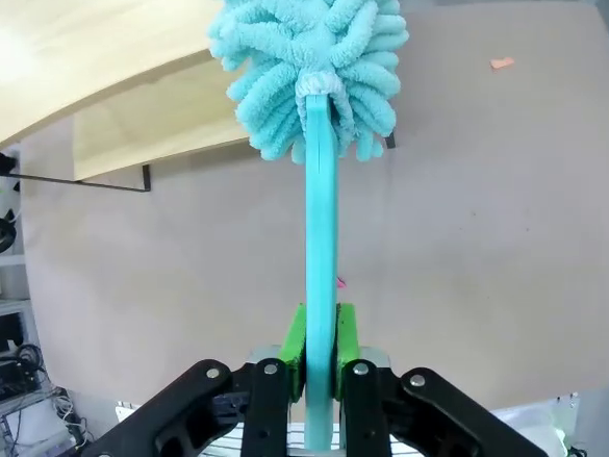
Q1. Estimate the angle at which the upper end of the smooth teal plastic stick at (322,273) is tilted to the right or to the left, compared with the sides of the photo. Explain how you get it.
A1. Ends: upper (320,96); lower (319,450)
Result: 0°

